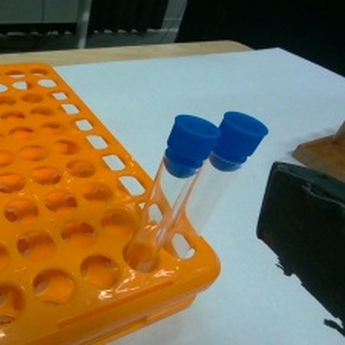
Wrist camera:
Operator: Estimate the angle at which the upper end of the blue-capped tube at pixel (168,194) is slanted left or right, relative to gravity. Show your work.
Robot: Ends: upper (199,118); lower (136,270)
Axis, lower to upper (right, down, forward): x=0.29, y=-0.75, z=-0.59
Up: x=0.31, y=-0.75, z=-0.59
Result: 1 degree left.
